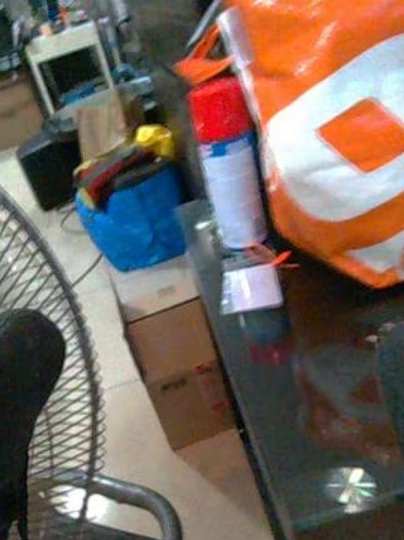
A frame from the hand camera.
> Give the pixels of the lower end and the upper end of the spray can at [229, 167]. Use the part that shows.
[244, 248] and [214, 80]
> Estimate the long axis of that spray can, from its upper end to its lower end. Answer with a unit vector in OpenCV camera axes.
x=0.20, y=0.82, z=0.53
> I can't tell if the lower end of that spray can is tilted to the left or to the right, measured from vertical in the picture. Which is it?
to the right
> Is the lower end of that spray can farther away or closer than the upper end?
farther away
